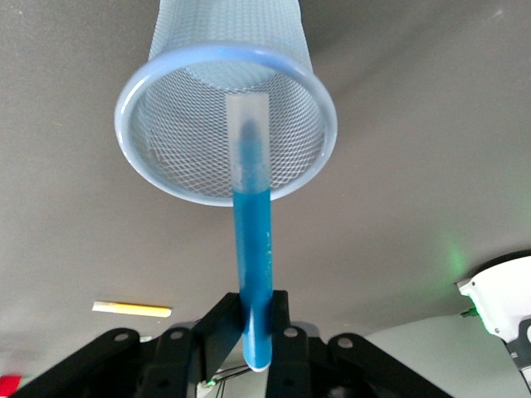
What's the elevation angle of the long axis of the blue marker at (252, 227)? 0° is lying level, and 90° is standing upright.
33 deg
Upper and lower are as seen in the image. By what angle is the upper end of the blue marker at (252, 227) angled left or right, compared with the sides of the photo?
left by 3 deg
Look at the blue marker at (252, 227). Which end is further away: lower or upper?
lower
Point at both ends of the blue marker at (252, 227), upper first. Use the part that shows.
(246, 93) and (259, 371)
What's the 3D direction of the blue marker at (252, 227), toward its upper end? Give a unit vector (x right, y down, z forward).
(-0.03, -0.93, -0.36)
